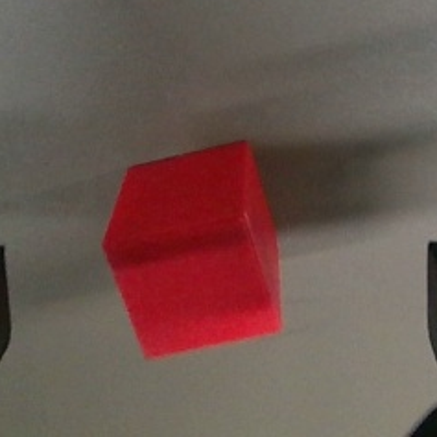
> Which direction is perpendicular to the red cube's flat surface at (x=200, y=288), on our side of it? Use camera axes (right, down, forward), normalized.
x=-0.05, y=0.58, z=-0.82
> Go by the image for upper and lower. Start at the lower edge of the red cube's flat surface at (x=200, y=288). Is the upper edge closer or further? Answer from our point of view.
Closer
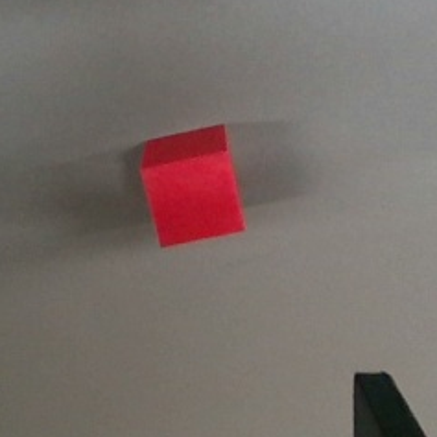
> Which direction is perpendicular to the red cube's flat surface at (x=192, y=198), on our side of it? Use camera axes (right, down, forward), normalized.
x=0.02, y=0.32, z=-0.95
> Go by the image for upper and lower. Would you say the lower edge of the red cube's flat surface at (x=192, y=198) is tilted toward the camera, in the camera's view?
Nope
